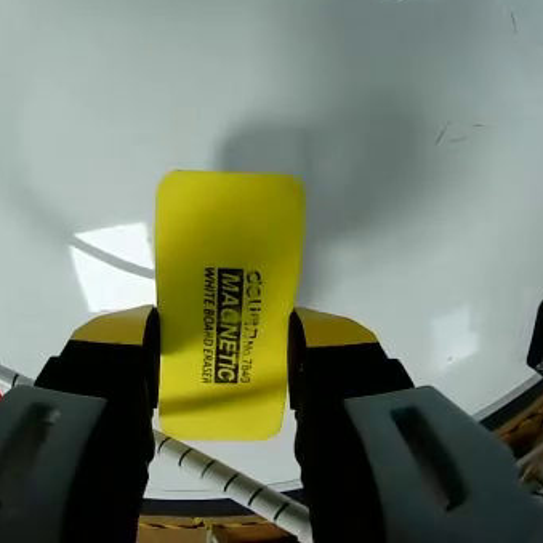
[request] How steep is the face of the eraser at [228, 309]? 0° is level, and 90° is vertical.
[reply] 6°
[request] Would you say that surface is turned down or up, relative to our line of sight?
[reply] down
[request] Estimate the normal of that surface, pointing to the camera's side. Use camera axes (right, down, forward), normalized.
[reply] x=0.11, y=0.23, z=-0.97
